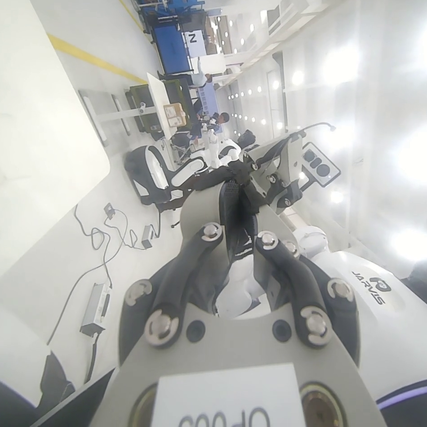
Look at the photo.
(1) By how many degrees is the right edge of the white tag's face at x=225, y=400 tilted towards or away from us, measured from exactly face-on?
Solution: towards by 4°
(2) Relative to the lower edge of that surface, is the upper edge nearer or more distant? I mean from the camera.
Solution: more distant
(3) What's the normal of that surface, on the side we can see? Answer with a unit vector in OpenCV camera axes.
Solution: [-0.10, -0.79, -0.61]
